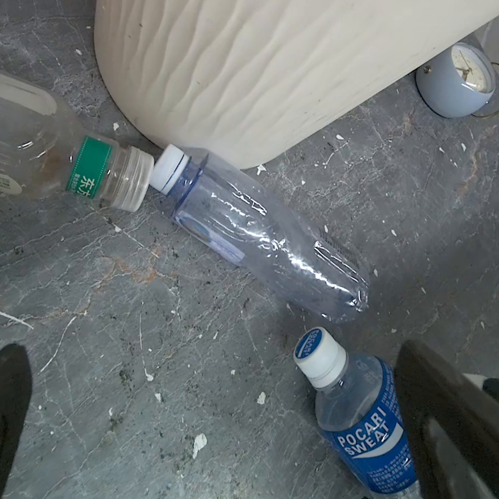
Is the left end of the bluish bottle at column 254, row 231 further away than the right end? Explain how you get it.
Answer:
Ends: left column 157, row 157; right column 363, row 314
Axis, right to left (right, down, forward): (-0.80, -0.55, -0.26)
Result: no
